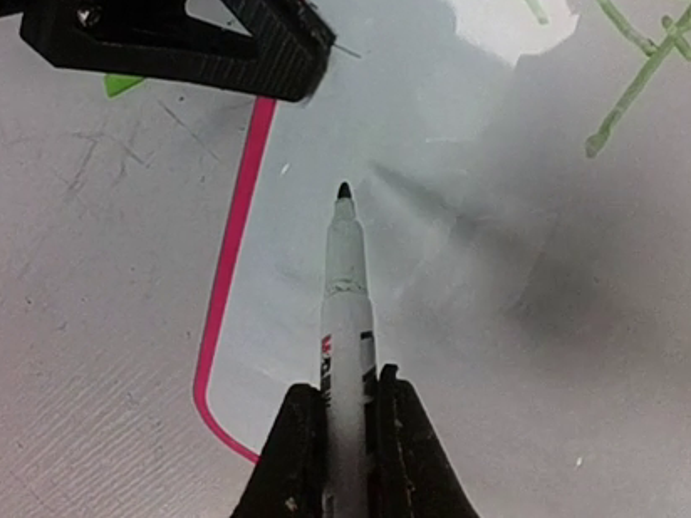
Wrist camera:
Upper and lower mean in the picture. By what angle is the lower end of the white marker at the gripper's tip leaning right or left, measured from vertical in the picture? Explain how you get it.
Ends: lower 350,517; upper 343,183
Result: right by 1°
